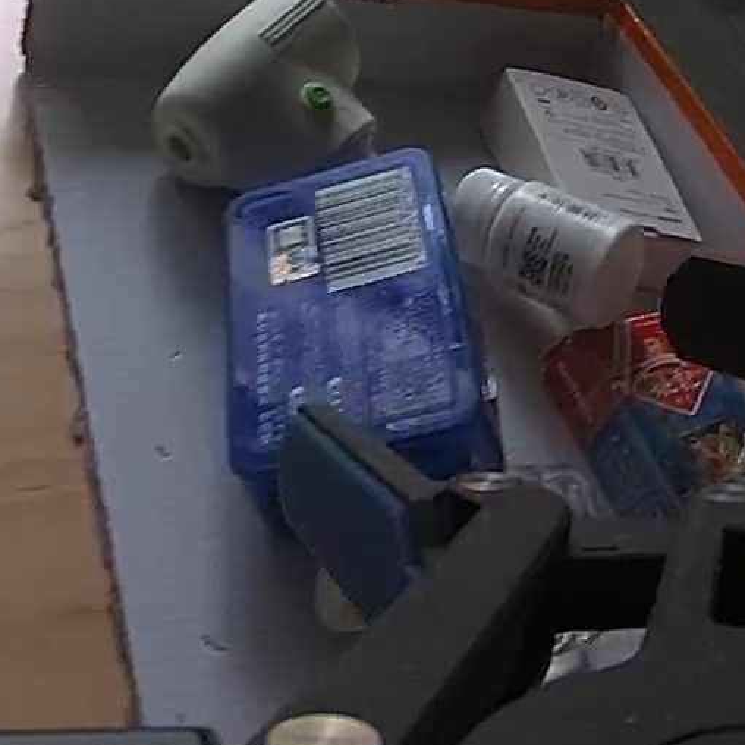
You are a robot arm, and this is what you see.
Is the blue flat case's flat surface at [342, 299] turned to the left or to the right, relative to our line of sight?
Left.
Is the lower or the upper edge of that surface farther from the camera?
Upper.
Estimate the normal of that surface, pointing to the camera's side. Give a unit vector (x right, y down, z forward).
x=-0.24, y=-0.56, z=-0.79
